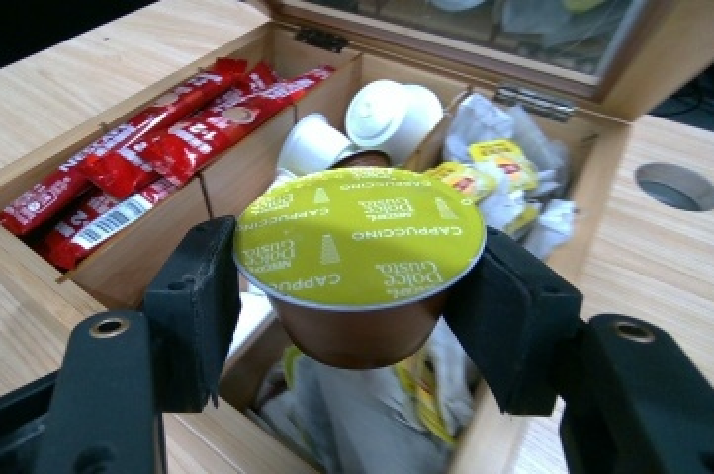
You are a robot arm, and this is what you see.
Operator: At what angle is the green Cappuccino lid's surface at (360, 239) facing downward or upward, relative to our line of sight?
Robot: Upward by 51 degrees
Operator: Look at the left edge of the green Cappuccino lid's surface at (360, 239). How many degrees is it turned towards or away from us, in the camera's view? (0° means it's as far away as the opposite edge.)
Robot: Away from us by 6 degrees
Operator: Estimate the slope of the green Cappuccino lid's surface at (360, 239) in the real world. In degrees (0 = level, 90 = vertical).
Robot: 13 degrees
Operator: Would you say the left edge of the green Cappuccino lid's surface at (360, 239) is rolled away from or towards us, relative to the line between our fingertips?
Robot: Away from us
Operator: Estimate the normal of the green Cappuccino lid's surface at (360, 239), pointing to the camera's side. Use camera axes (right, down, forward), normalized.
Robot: x=-0.07, y=-0.78, z=-0.62
